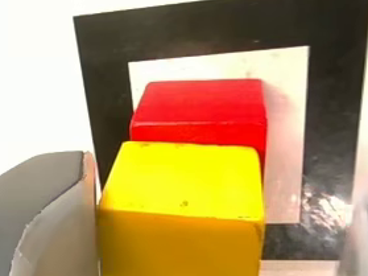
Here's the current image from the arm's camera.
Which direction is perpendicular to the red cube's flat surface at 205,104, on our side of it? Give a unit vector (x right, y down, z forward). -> (-0.03, -0.91, -0.41)
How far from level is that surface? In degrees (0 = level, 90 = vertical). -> 89 deg
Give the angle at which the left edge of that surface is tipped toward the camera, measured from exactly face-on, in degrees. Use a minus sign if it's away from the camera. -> -2
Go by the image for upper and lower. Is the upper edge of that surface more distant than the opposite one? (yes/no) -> Yes
